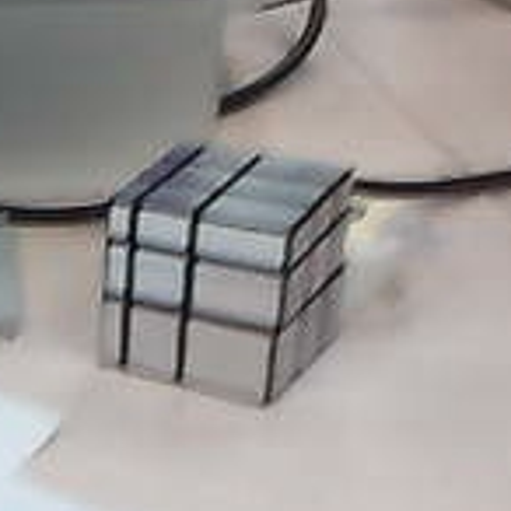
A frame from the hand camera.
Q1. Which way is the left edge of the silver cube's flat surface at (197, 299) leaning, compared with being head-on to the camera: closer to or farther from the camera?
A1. Farther.

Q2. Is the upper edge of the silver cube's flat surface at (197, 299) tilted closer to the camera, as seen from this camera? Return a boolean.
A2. True

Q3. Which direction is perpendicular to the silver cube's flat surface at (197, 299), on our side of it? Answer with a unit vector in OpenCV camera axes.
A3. x=-0.36, y=0.33, z=-0.87

